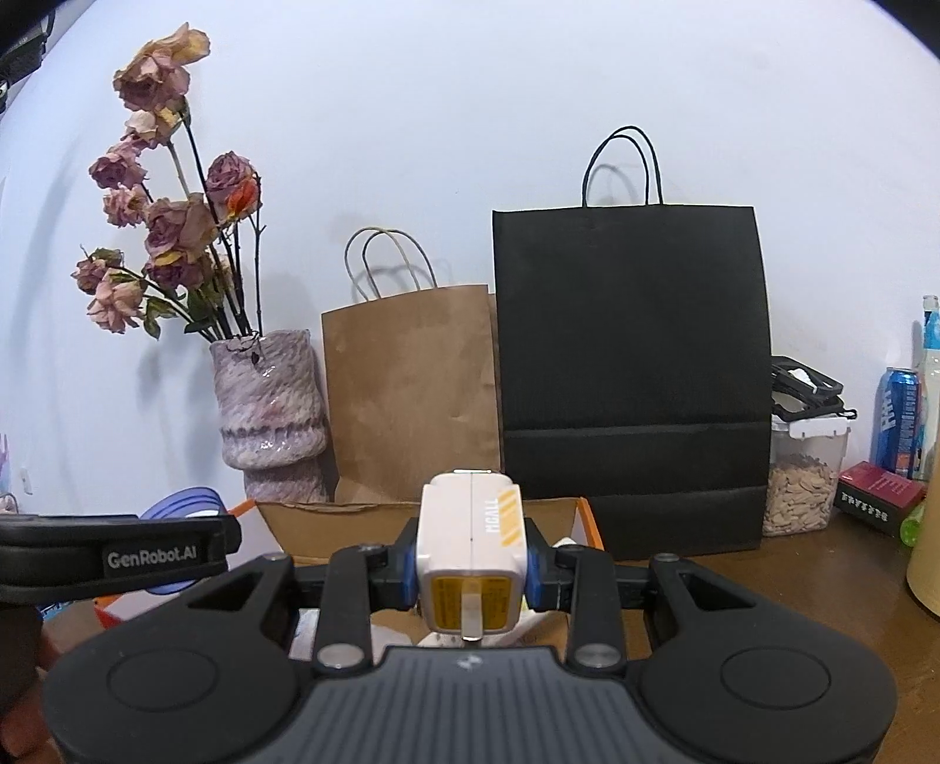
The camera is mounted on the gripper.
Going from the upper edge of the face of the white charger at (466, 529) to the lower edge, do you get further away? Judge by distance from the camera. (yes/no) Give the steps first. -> Normal (right, down, forward): [-0.01, -0.91, -0.43]
Result: no
